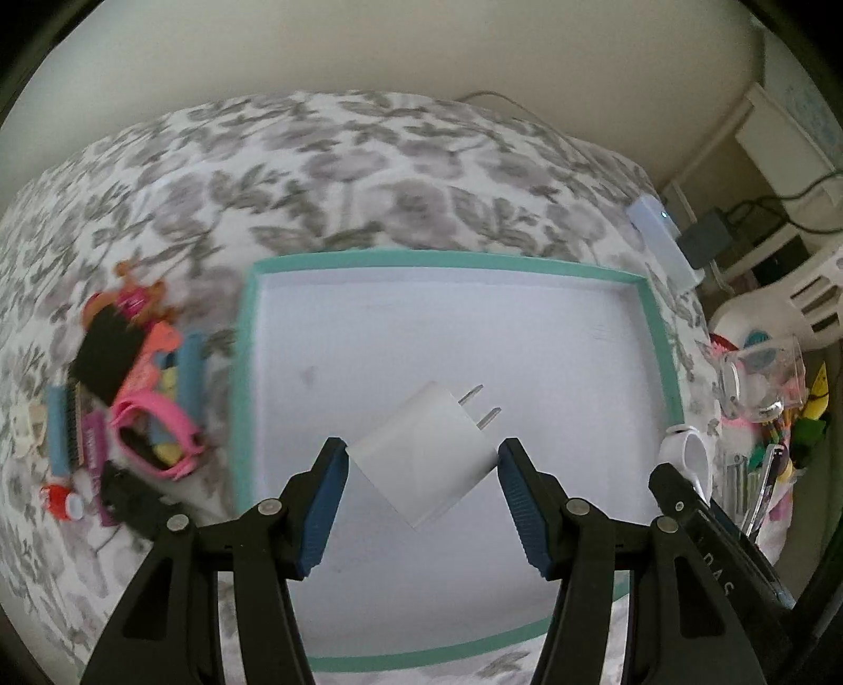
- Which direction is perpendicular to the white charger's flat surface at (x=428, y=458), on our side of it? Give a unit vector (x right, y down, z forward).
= (0.15, -0.20, -0.97)
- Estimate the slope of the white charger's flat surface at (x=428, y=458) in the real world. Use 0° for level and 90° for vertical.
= 9°
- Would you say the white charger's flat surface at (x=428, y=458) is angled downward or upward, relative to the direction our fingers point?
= up
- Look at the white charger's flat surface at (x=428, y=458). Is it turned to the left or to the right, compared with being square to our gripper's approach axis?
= right
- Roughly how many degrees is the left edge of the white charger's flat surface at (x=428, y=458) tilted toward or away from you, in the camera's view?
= 10° toward
